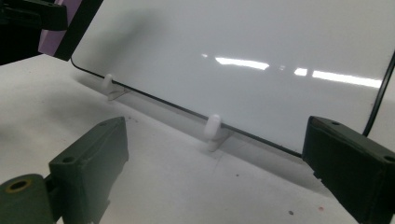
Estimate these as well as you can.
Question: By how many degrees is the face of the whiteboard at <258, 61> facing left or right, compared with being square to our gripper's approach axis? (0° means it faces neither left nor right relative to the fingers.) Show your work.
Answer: Normal (right, down, forward): (-0.49, -0.14, -0.86)
Fingers: (-0.01, -0.31, 0.95)
Result: 33 deg left

